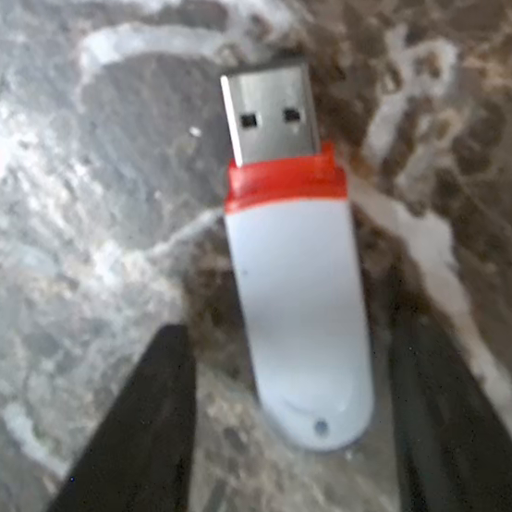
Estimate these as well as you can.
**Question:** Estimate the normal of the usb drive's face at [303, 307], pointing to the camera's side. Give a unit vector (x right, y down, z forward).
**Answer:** (-0.10, 0.55, -0.83)

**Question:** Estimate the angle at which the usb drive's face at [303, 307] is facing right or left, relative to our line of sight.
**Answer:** left by 2 degrees

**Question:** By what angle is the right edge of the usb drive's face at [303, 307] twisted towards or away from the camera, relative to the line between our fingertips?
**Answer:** towards the camera by 2 degrees

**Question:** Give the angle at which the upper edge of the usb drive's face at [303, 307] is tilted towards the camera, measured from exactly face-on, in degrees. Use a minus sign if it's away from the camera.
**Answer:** 37

